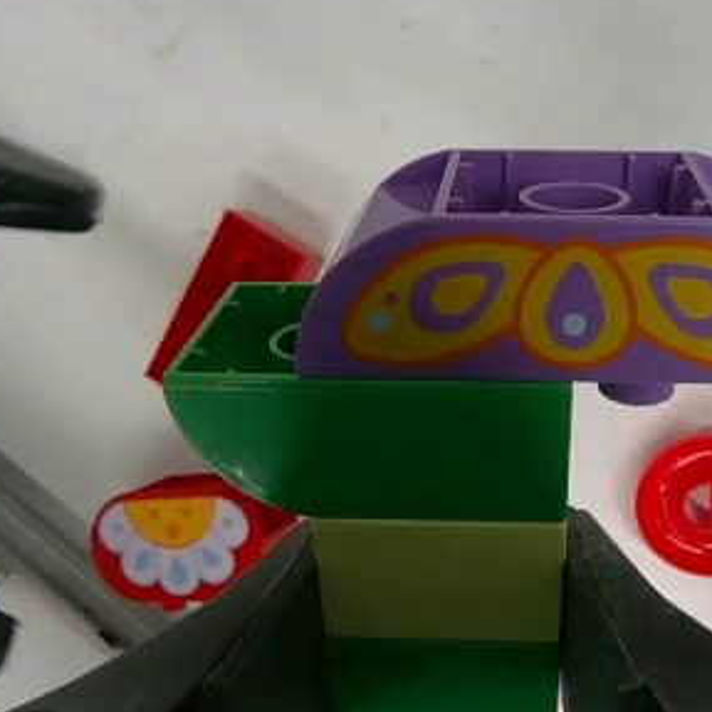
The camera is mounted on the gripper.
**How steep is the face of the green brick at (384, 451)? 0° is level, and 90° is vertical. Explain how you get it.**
Normal (right, down, forward): x=-0.13, y=0.48, z=-0.87
Up: x=-0.32, y=0.08, z=-0.95
Result: 26 degrees

